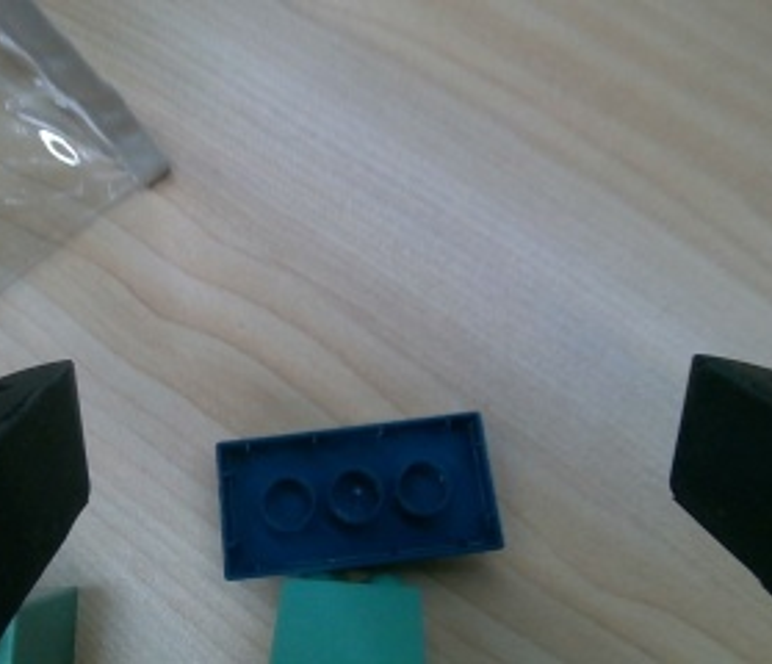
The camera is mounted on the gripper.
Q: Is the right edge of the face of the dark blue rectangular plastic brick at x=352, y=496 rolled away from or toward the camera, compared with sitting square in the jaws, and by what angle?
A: Toward by 4 deg
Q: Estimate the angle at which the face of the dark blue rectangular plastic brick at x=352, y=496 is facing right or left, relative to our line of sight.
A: 0 deg
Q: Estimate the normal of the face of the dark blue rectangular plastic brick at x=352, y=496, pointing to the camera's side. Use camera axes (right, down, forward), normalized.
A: [0.05, -0.23, -0.97]
